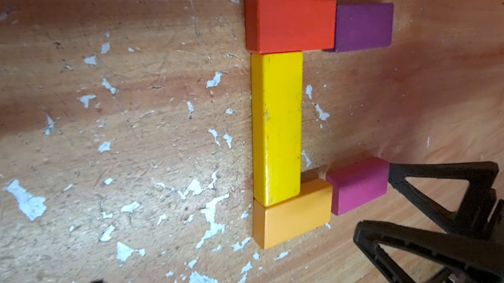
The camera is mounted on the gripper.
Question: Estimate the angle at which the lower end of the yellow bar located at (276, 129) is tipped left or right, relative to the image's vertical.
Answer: Left by 1 degree

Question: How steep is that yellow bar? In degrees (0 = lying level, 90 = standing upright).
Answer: 0 degrees

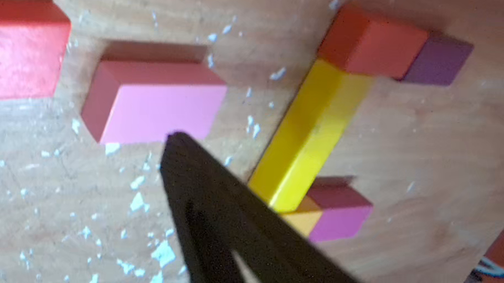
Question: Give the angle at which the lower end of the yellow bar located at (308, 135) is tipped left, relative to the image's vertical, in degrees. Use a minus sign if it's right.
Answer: 29

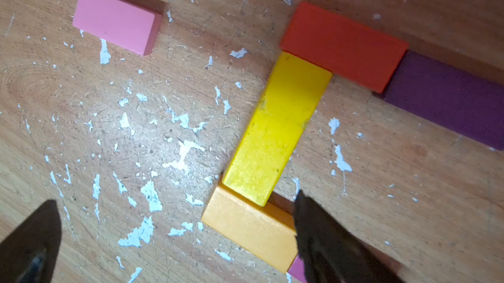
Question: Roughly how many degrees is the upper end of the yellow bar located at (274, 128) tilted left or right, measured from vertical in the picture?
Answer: Right by 25 degrees

